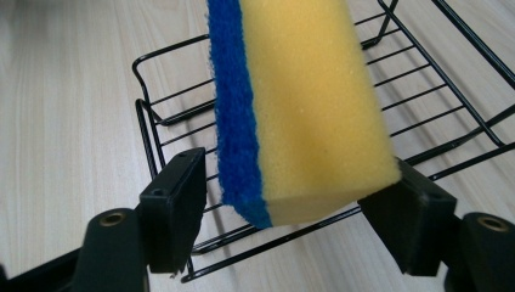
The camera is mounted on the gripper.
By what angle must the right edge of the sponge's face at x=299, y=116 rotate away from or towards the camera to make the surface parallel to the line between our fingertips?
turn it 5 deg away from the camera
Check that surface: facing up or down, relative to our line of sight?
up
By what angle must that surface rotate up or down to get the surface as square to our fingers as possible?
turn it 37 deg down
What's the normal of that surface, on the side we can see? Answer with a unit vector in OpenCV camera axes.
x=-0.08, y=-0.33, z=-0.94
